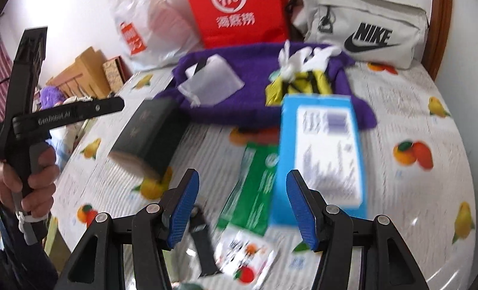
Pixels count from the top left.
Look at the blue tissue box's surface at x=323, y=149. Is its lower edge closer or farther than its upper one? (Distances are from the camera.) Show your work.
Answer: Normal (right, down, forward): (-0.22, -0.54, -0.81)
Result: closer
